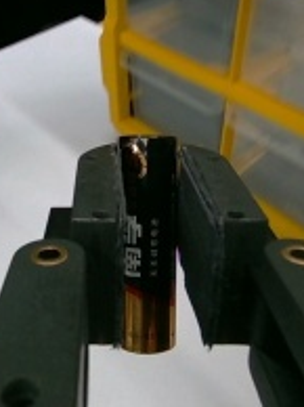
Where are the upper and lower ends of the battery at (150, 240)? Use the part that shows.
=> (149, 136) and (150, 353)
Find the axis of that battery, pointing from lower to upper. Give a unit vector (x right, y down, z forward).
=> x=0.00, y=-1.00, z=-0.04
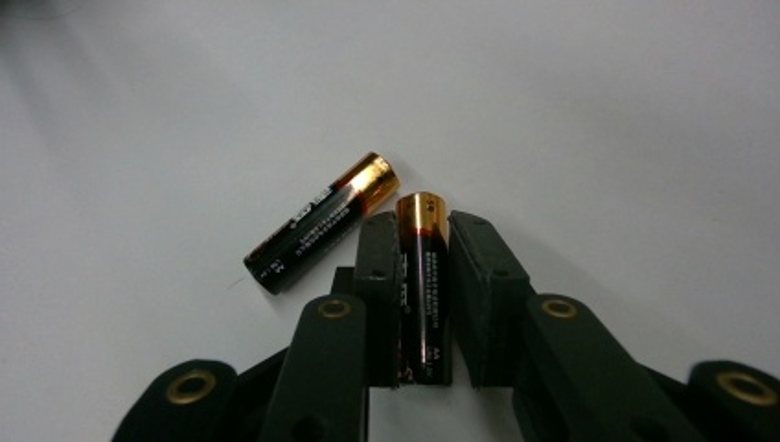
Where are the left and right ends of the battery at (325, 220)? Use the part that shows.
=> (258, 279) and (389, 164)
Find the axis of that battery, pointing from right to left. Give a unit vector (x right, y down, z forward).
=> x=-0.71, y=0.66, z=-0.24
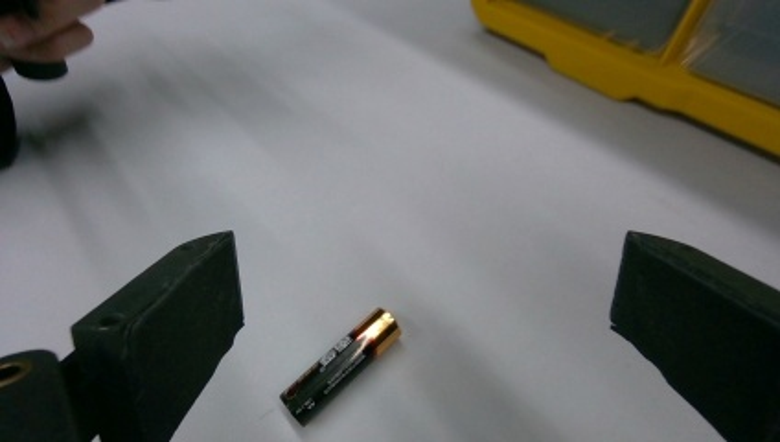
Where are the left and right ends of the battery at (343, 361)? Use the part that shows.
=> (288, 410) and (393, 317)
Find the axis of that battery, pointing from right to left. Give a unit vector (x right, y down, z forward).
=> x=-0.72, y=0.54, z=-0.44
